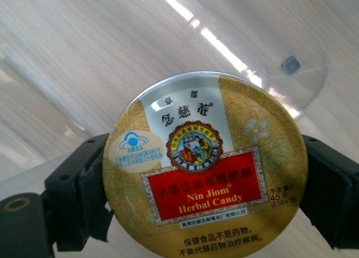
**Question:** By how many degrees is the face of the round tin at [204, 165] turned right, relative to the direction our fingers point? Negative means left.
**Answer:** -2

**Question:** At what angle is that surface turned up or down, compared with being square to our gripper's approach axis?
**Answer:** up by 5°

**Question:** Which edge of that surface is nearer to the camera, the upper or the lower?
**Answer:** upper

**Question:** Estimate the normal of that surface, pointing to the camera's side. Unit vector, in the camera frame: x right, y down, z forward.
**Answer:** x=-0.01, y=0.23, z=-0.97

